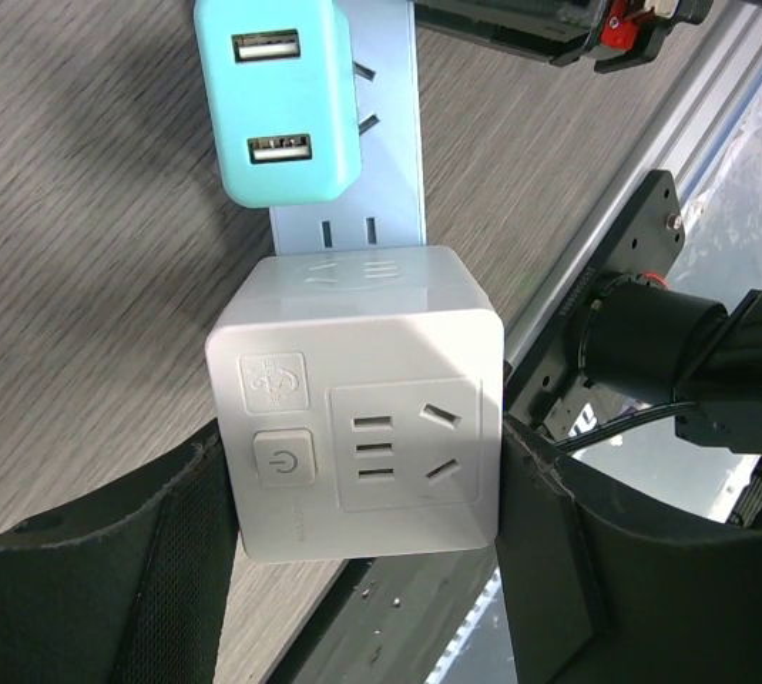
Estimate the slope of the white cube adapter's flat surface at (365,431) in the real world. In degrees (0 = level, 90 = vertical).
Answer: 37°.
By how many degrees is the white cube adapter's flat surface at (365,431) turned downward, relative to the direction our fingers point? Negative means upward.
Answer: -31
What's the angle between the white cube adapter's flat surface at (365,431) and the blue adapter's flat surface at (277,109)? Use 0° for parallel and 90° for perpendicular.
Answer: 6°.
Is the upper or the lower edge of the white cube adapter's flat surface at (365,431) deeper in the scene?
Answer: The lower edge.
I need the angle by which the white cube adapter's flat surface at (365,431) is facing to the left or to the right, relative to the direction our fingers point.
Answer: 2° to the right.
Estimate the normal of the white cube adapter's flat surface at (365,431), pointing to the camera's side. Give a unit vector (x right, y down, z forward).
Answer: (0.04, 0.32, -0.95)
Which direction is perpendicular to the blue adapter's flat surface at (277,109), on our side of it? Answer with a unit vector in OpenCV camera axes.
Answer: (0.04, 0.42, -0.91)
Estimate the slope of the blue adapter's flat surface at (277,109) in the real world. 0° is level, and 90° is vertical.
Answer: 37°.
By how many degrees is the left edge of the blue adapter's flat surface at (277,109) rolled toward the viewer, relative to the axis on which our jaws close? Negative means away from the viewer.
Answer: 2
